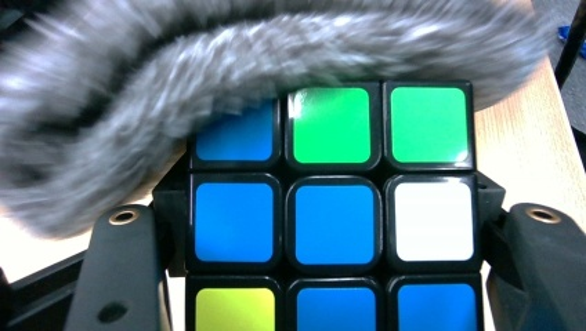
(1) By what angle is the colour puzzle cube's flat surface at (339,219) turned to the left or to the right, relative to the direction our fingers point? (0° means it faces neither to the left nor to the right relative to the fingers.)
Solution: to the left by 1 degree
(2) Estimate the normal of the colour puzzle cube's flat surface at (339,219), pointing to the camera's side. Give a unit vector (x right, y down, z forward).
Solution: [-0.02, -0.06, -1.00]
